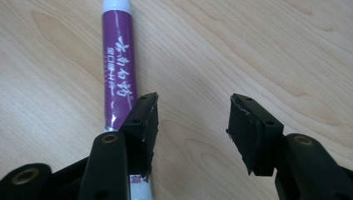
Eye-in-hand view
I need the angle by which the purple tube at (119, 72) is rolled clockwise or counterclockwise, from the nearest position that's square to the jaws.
5 deg counterclockwise
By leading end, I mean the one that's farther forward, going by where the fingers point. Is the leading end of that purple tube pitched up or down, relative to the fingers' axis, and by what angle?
64 deg up
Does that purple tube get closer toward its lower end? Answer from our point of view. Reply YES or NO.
YES
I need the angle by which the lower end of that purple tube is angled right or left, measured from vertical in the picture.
1 deg right
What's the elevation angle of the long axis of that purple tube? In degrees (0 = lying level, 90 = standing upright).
3 deg
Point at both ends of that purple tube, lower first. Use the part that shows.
(121, 129) and (118, 10)
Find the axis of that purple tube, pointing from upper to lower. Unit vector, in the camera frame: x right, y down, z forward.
[0.07, 0.99, -0.15]
